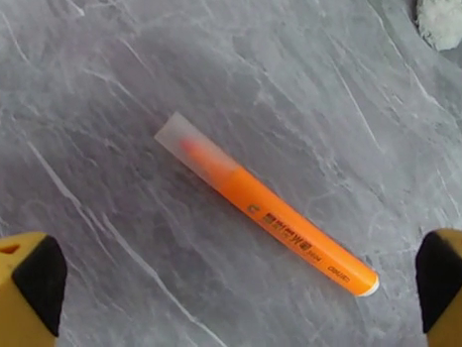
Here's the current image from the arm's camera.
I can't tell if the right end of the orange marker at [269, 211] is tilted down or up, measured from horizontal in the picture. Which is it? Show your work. Ends: right [374, 292]; left [167, 121]
Result: Down.
